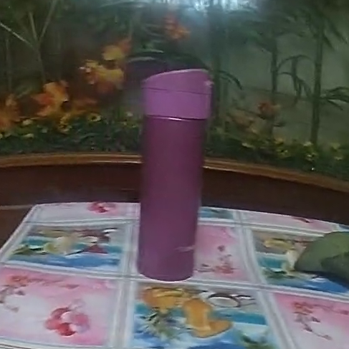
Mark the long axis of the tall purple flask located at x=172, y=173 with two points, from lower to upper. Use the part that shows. x=167, y=280 and x=175, y=67
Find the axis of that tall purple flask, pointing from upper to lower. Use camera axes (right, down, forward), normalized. [-0.06, 0.97, 0.22]
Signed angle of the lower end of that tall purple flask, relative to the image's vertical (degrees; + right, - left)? -2
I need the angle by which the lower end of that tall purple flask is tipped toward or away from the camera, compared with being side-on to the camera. Away by 14 degrees
